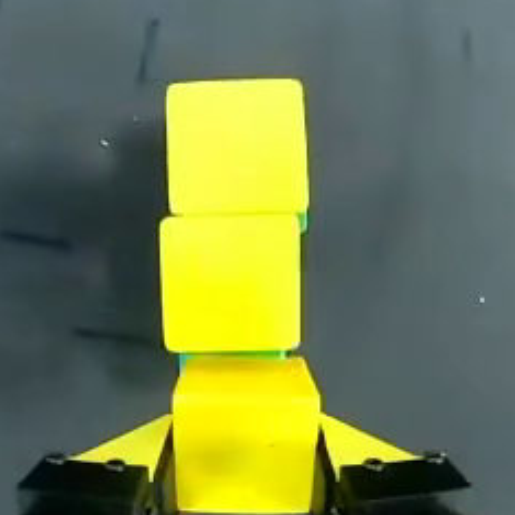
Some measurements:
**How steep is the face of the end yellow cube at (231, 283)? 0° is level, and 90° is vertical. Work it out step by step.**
Normal (right, down, forward): (0.01, 0.07, -1.00)
Up: (0.04, 0.06, -1.00)
Result: 1°

